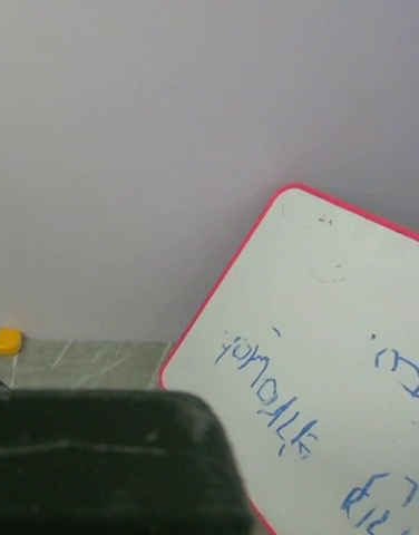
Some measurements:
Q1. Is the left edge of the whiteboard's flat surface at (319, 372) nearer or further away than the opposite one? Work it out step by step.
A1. Normal (right, down, forward): x=-0.68, y=-0.20, z=-0.70
Result: Further away

